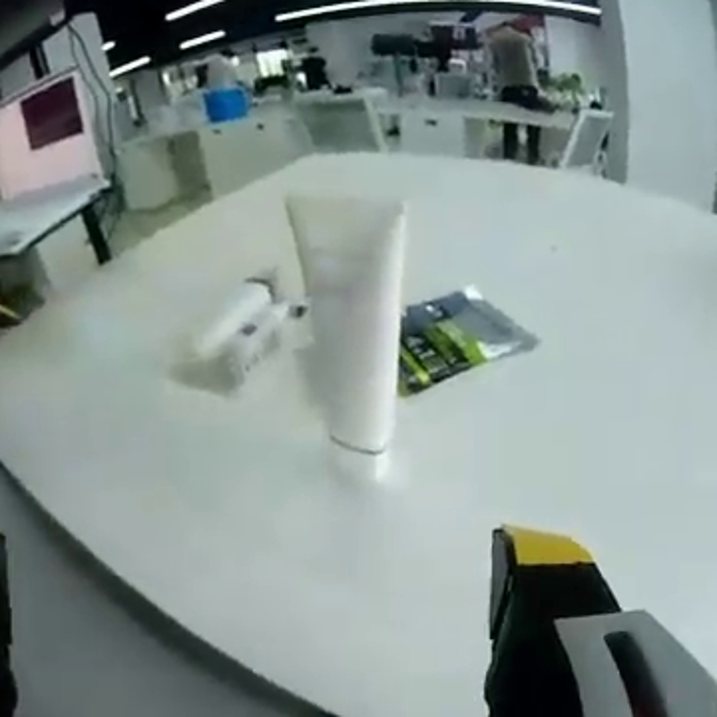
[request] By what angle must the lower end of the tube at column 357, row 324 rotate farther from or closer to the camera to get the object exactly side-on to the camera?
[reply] turn it 33 degrees closer to the camera
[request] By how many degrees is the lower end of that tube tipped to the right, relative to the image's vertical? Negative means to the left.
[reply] 3
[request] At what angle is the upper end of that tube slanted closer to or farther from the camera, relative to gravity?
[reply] 4 degrees farther from the camera
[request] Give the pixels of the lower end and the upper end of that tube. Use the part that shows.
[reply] column 360, row 460 and column 345, row 189
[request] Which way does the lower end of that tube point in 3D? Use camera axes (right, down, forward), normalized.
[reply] [0.03, 0.82, 0.57]
